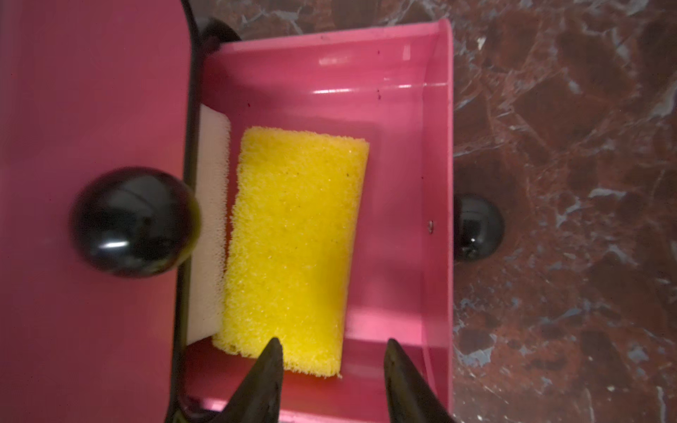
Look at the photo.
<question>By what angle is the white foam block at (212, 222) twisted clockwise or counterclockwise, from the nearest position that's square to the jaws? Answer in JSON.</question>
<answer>{"direction": "clockwise", "degrees": 1}</answer>
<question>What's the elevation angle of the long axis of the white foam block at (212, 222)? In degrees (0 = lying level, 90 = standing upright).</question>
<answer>0 degrees.</answer>
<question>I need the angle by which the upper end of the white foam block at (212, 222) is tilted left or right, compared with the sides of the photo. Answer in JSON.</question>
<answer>{"direction": "right", "degrees": 3}</answer>
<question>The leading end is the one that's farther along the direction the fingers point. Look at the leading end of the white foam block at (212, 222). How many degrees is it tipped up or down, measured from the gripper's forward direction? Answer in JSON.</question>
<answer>{"direction": "up", "degrees": 61}</answer>
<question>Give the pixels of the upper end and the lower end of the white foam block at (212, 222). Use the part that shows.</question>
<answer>(217, 107) and (207, 341)</answer>
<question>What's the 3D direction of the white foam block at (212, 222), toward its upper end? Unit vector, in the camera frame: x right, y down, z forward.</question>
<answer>x=0.03, y=-1.00, z=0.05</answer>
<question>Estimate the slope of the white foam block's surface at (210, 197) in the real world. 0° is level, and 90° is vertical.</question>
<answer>80 degrees.</answer>
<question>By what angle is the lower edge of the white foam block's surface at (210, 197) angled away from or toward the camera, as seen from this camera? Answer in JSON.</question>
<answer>{"direction": "toward", "degrees": 2}</answer>
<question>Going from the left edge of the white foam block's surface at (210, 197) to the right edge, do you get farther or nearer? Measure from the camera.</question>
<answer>Farther.</answer>
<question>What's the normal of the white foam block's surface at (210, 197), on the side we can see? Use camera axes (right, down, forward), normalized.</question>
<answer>x=0.93, y=0.01, z=-0.36</answer>
